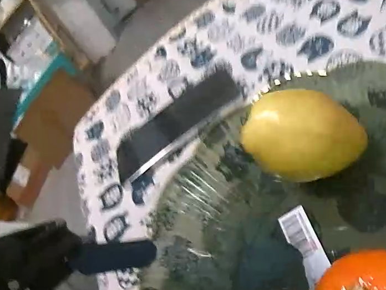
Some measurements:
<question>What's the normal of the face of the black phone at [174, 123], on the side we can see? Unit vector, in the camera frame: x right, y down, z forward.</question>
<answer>x=-0.53, y=-0.58, z=-0.62</answer>
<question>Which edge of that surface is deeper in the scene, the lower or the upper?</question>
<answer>The upper edge.</answer>
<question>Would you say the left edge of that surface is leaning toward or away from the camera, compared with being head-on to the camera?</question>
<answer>Away from the camera.</answer>
